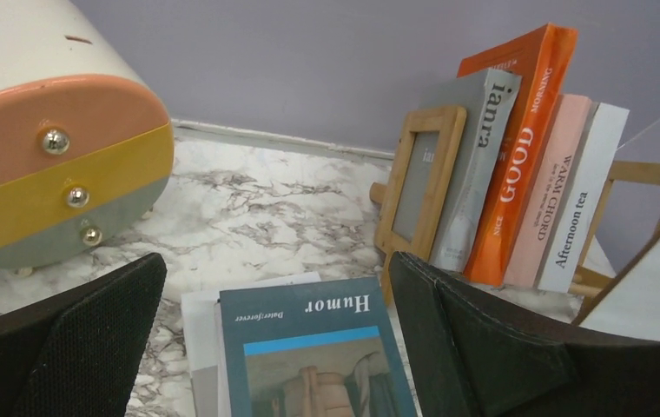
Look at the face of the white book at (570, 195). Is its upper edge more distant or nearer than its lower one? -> nearer
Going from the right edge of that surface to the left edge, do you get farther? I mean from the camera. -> no
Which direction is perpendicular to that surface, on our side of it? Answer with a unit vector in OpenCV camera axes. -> [0.22, 0.20, -0.95]
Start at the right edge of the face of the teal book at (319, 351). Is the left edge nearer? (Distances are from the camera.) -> yes
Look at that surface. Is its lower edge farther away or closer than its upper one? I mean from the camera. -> closer
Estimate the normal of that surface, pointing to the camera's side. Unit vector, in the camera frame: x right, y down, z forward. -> [0.33, -0.53, -0.78]
